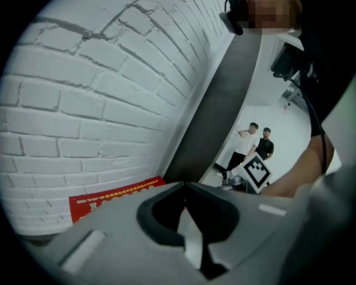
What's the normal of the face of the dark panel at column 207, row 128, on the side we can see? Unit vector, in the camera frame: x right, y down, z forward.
(-0.54, -0.05, -0.84)

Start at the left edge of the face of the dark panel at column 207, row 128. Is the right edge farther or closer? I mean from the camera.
closer

